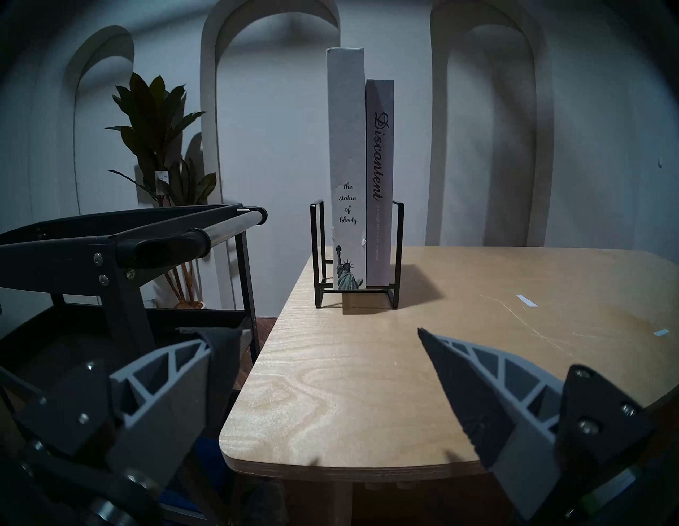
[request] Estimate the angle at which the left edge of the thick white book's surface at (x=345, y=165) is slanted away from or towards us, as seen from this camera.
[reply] towards us by 3 degrees
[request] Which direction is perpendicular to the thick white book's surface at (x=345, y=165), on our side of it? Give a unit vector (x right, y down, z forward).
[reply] (0.03, 0.28, -0.96)
